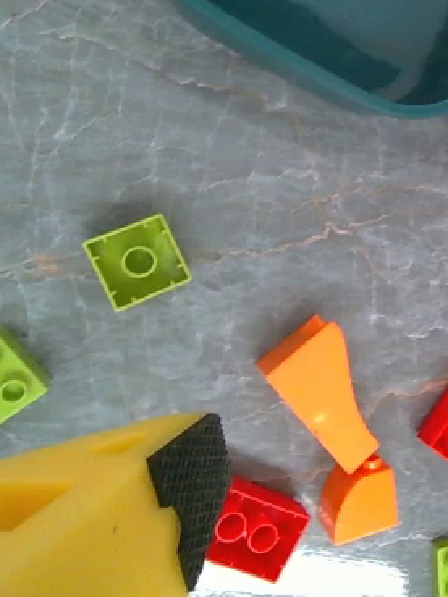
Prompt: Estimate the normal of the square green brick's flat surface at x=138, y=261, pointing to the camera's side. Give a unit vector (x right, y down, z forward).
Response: x=0.13, y=0.11, z=-0.99

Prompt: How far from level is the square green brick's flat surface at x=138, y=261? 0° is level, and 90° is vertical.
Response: 1 deg

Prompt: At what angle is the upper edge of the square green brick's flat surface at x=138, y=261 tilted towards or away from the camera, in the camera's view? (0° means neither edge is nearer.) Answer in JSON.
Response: {"direction": "towards", "degrees": 3}

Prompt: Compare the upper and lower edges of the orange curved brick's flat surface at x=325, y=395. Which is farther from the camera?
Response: the lower edge

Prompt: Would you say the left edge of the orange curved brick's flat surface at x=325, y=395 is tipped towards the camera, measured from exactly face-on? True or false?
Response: true

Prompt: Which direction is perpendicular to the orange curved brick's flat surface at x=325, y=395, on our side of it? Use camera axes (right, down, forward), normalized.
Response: x=0.11, y=0.10, z=-0.99

